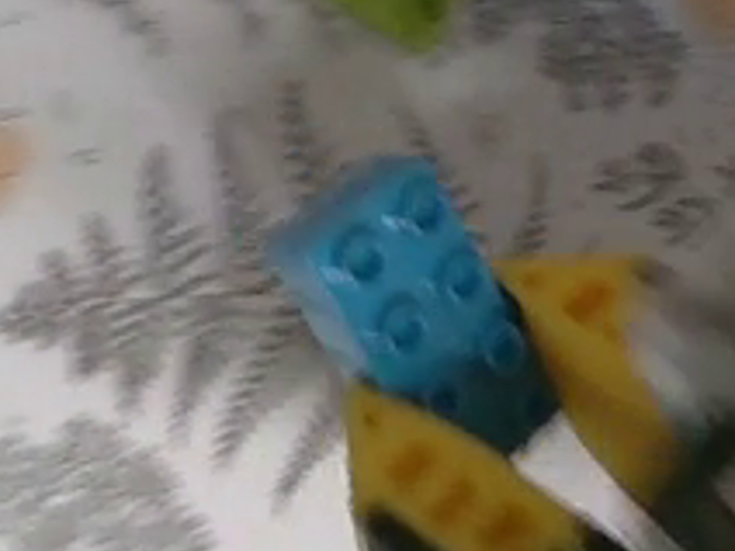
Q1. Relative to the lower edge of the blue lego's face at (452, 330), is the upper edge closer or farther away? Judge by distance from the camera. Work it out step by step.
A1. Normal (right, down, forward): x=0.46, y=0.11, z=-0.88
Result: Closer.

